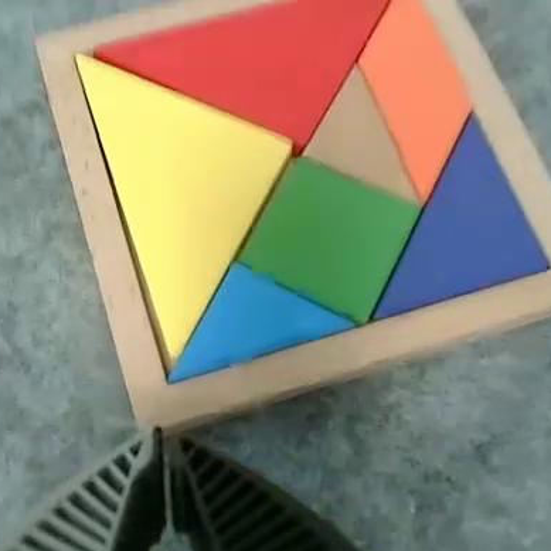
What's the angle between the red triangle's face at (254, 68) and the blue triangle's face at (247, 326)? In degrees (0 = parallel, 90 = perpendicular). 1°
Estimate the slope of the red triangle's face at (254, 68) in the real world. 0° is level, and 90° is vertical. 1°
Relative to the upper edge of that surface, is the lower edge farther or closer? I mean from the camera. closer
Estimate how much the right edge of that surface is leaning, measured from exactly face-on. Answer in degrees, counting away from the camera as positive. 1
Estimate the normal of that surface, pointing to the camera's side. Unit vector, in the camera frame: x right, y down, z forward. [0.05, -0.36, -0.93]
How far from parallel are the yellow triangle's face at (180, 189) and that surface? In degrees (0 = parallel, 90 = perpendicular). 1°
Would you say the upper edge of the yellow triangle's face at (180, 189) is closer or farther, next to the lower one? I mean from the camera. farther
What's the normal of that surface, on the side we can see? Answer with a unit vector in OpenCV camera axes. [0.06, -0.36, -0.93]
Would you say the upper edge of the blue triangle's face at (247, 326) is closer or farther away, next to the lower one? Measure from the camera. farther away
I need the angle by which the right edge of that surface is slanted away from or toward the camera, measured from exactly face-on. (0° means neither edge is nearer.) 1° away
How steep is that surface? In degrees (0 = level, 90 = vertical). 0°
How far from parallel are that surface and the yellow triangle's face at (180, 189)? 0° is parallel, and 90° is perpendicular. 1°
